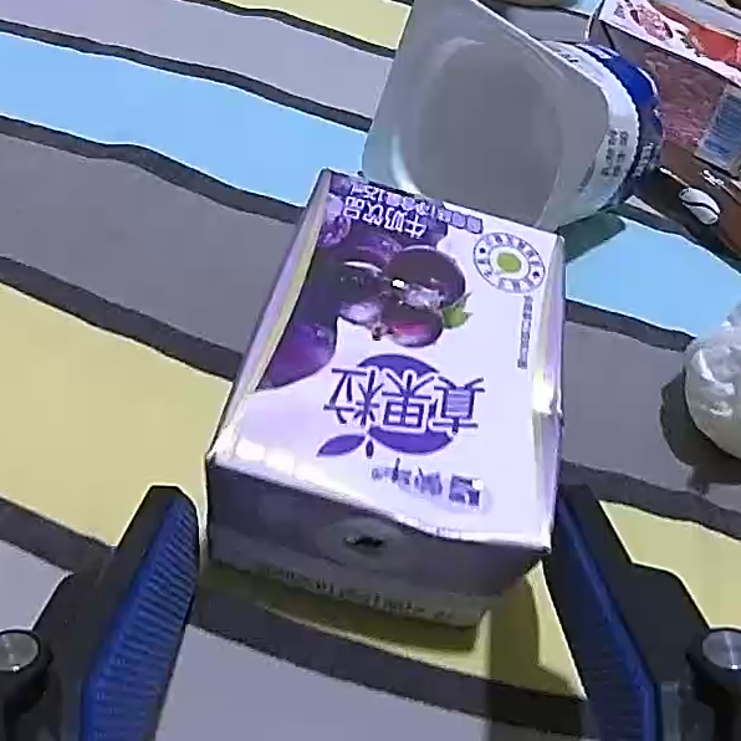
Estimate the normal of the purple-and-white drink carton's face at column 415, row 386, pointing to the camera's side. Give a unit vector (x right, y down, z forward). [0.17, -0.59, -0.79]
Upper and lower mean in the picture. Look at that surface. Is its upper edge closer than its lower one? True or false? false
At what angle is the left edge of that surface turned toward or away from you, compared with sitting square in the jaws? 9 degrees toward me
